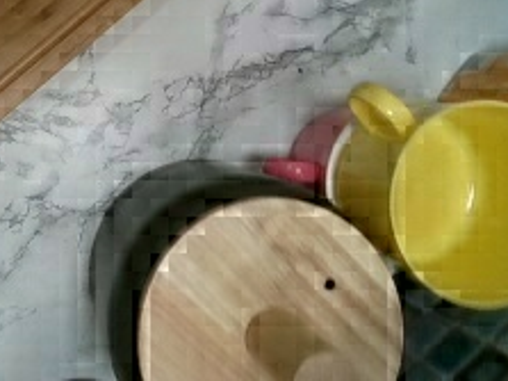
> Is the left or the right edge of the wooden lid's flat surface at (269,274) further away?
The right edge
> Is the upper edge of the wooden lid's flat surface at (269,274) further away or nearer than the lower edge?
Nearer
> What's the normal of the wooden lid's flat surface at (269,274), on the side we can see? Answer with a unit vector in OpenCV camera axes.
x=0.34, y=0.08, z=-0.94
